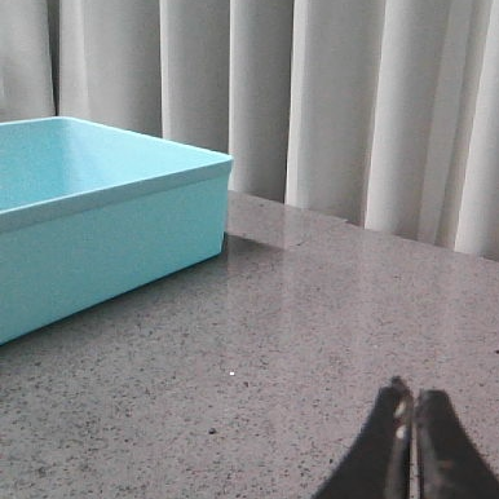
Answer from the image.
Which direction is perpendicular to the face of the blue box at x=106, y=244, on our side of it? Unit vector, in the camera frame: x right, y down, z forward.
x=0.78, y=0.30, z=-0.54

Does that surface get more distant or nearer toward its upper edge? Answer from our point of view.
Nearer.

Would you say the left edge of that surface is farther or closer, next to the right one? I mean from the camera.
Closer.

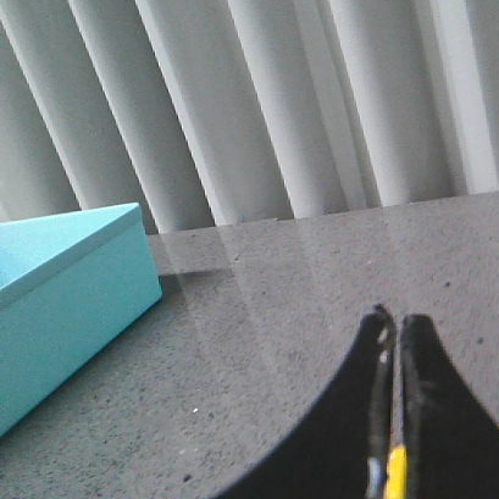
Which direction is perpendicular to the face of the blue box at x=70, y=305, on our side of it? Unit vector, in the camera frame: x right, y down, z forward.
x=0.85, y=-0.03, z=-0.52

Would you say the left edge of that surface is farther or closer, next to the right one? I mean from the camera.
Closer.

